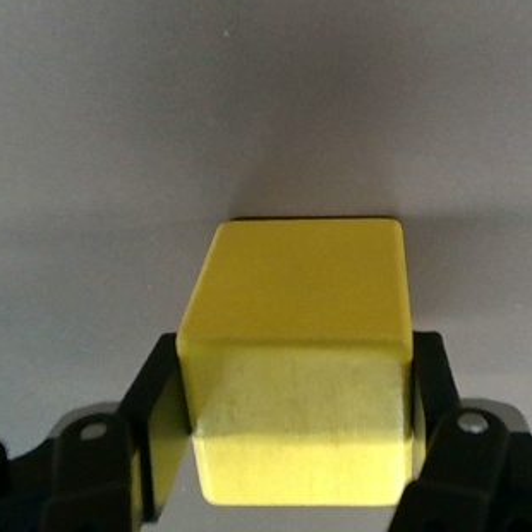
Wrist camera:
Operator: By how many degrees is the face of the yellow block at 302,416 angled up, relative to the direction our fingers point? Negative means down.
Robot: -13
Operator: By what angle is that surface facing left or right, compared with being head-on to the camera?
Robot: 8 degrees left
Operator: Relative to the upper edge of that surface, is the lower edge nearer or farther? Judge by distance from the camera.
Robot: farther
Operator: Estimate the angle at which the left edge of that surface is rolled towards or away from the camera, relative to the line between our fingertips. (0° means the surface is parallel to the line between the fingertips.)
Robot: 4 degrees away
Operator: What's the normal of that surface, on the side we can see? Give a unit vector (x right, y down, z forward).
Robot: [-0.15, 0.52, -0.84]
